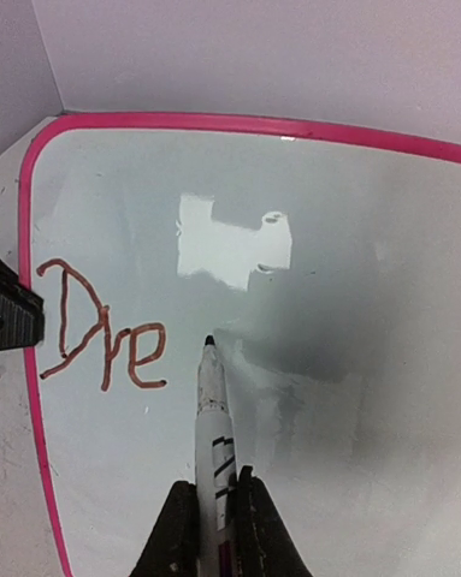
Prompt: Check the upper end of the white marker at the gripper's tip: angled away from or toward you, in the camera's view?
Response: Away

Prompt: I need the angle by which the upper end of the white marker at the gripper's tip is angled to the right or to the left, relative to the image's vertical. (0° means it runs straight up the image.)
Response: 2° left

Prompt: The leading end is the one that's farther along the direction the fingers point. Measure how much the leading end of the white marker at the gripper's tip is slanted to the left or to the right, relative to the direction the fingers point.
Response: 1° left

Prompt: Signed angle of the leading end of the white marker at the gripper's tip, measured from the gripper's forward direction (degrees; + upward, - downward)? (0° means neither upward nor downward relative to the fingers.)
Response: 1

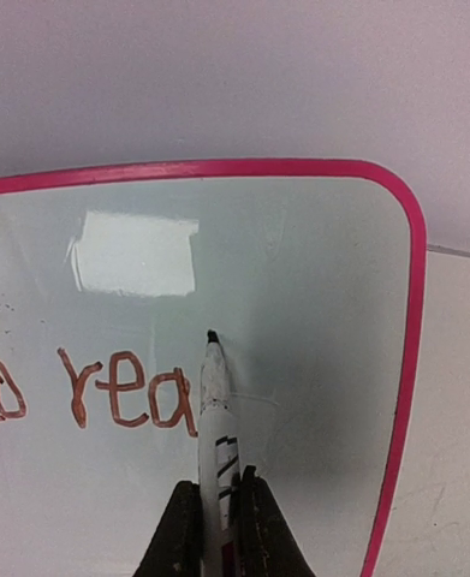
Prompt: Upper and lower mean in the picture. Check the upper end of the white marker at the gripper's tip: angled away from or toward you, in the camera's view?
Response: Away

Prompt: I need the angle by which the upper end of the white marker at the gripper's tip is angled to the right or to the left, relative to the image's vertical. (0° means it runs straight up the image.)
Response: 3° left

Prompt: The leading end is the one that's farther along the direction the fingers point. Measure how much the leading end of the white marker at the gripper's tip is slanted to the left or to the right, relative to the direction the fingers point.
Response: 2° left

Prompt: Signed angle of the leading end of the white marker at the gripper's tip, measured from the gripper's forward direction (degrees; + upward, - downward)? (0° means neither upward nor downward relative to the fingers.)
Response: -7

